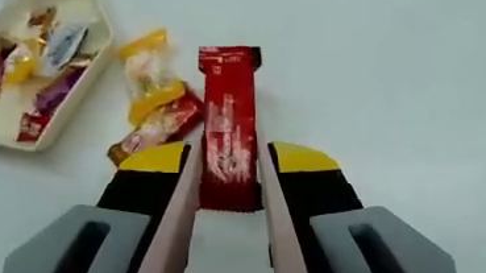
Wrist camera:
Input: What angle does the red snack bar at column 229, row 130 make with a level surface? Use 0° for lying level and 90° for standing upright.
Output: 4°
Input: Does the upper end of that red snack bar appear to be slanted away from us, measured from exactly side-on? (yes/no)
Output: Yes
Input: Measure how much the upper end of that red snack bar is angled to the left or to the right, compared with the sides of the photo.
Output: 0°
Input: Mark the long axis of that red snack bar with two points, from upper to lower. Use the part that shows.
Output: column 230, row 47 and column 229, row 212
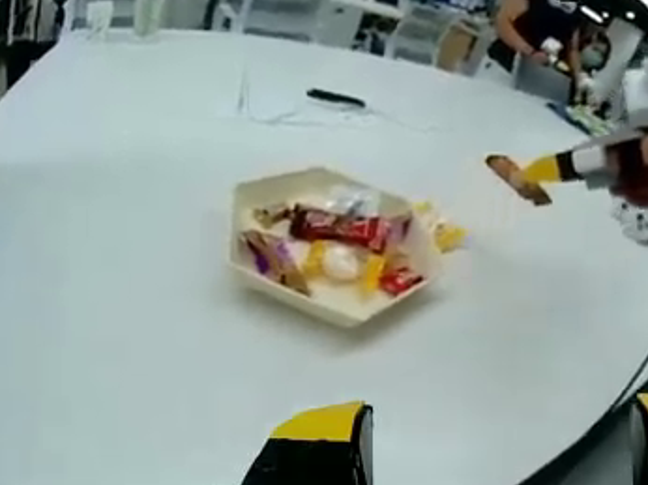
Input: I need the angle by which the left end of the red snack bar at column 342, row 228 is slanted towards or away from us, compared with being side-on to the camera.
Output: Away by 1°
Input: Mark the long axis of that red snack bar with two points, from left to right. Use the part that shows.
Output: column 291, row 220 and column 393, row 236
